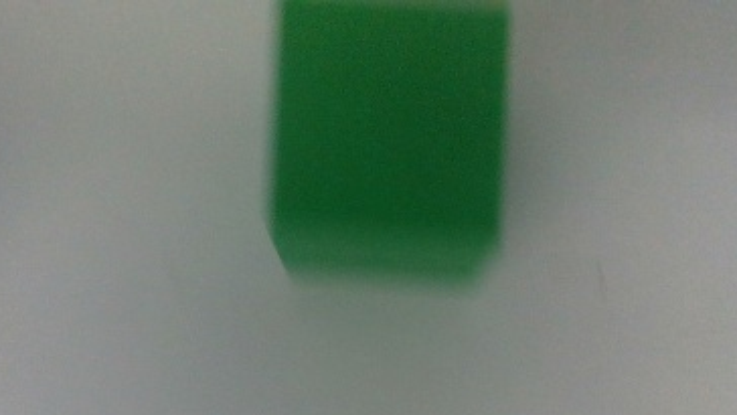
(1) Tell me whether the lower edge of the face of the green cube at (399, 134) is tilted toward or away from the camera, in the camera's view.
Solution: toward
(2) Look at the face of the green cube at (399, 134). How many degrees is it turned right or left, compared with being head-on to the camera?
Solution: right by 2°
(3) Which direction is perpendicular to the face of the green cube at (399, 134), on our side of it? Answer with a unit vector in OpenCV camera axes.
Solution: x=0.00, y=-0.15, z=-0.99
